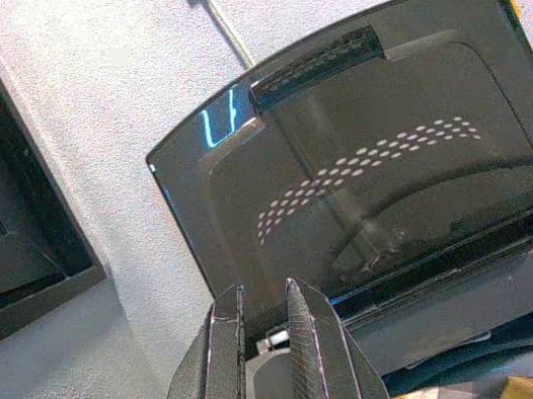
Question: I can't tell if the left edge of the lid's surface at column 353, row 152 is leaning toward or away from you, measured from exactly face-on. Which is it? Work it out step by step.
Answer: Normal (right, down, forward): x=0.09, y=0.09, z=-0.99
Result: toward me

